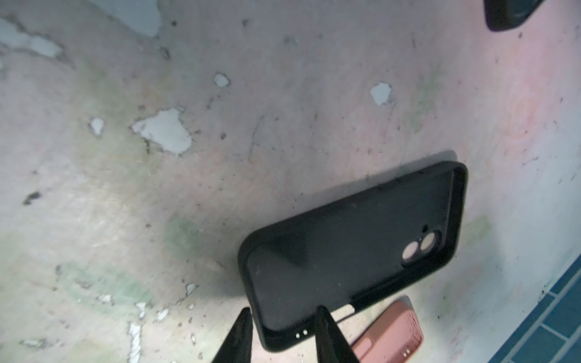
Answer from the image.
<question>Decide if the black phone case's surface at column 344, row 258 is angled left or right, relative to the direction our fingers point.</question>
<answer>Right.</answer>
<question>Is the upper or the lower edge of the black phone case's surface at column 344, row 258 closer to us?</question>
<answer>Upper.</answer>
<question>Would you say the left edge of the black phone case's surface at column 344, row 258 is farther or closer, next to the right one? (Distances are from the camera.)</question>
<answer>Closer.</answer>
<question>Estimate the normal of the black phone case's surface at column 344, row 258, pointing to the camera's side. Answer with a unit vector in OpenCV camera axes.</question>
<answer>x=0.39, y=0.28, z=-0.88</answer>
